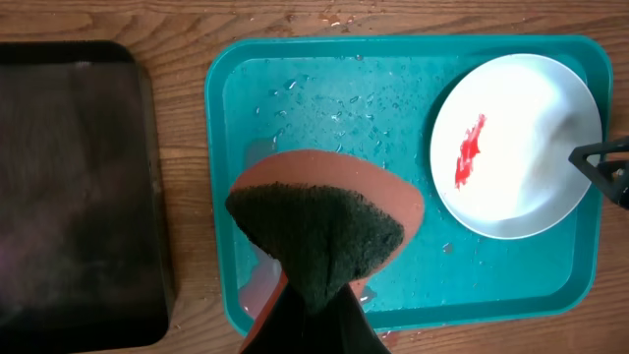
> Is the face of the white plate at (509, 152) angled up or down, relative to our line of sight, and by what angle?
6 degrees down.
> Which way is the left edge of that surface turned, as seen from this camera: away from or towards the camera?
Towards.
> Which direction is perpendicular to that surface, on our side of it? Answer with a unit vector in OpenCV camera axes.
(0.09, 0.14, -0.99)
